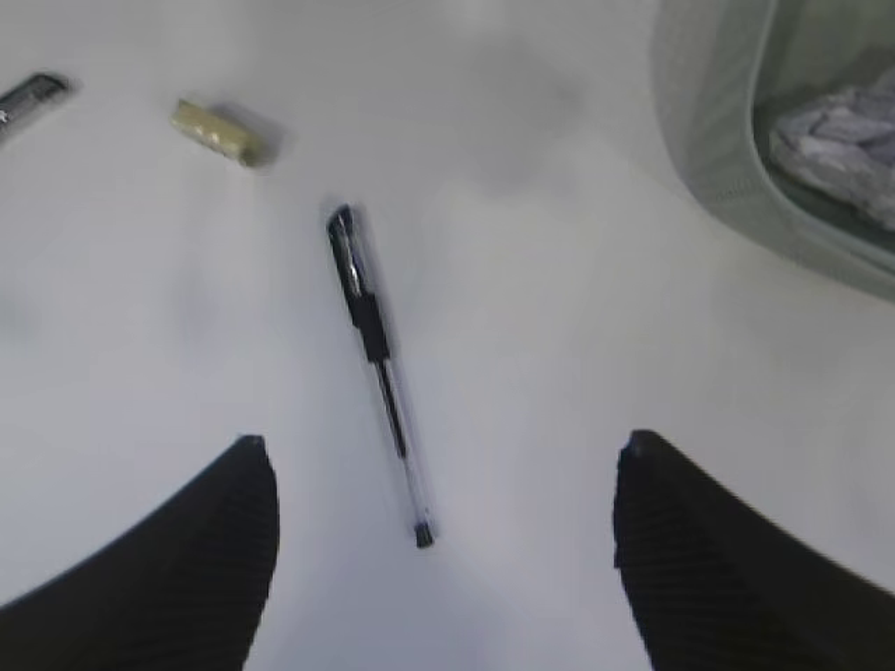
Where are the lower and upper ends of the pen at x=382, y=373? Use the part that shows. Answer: x=430, y=546 and x=336, y=207
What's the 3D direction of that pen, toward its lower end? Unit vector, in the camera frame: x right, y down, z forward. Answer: x=0.26, y=0.96, z=0.12
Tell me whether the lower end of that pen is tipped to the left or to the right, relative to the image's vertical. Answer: right
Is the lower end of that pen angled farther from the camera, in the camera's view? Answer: yes
